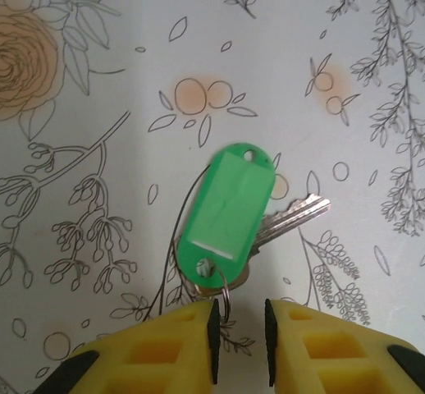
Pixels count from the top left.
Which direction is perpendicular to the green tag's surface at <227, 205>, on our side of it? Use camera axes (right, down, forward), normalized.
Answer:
[-0.10, -0.10, -0.99]
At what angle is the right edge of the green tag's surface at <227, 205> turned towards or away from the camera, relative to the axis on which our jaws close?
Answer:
1 deg towards.
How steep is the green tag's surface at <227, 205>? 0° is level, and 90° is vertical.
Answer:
4 deg.
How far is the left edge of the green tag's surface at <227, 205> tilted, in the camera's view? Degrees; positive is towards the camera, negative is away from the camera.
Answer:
-3
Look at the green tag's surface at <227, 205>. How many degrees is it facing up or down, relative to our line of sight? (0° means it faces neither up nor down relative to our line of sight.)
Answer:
4 deg up.
